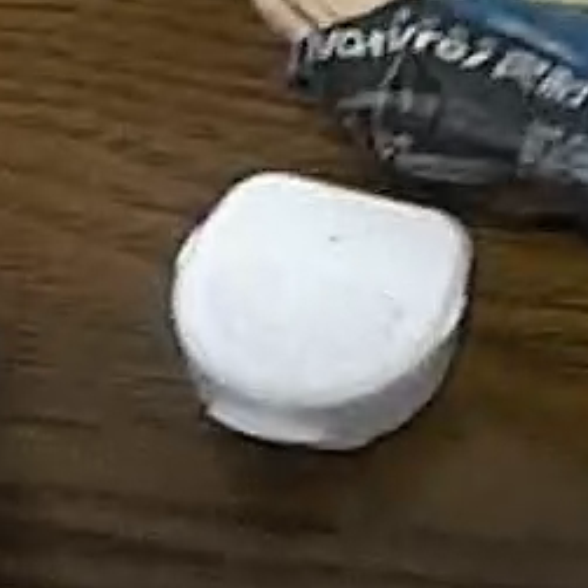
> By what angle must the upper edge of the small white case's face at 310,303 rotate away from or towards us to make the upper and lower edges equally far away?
turn it 35° towards us
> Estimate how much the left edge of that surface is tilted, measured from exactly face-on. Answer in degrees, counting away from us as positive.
8
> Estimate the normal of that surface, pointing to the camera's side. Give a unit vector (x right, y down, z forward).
[-0.12, -0.57, -0.81]
